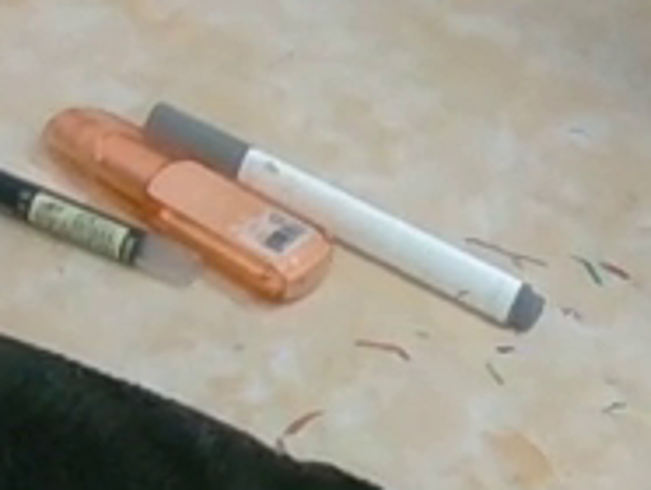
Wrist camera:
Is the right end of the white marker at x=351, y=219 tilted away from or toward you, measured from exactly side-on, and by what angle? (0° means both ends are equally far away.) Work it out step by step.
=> Ends: right x=539, y=318; left x=150, y=114
Axis, left to right (right, down, forward): x=0.85, y=0.45, z=-0.28
Result: toward me by 16°
